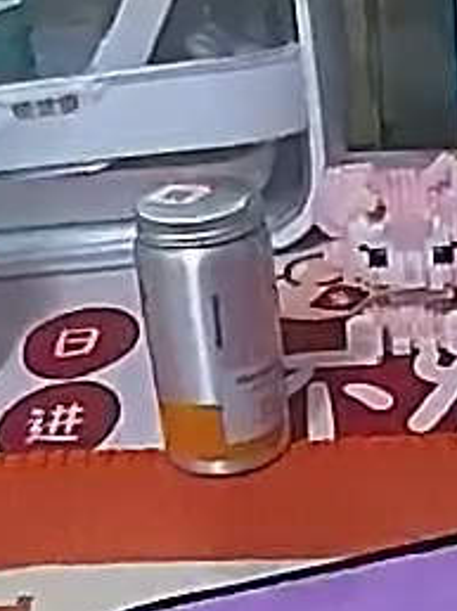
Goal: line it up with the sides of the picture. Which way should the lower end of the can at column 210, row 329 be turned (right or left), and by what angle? Turn it 6 degrees left.
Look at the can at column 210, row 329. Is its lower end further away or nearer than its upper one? Further away.
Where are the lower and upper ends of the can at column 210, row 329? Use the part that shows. column 227, row 476 and column 194, row 183
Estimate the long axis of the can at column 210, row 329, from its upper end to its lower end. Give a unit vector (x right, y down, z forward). (0.10, 0.92, 0.38)
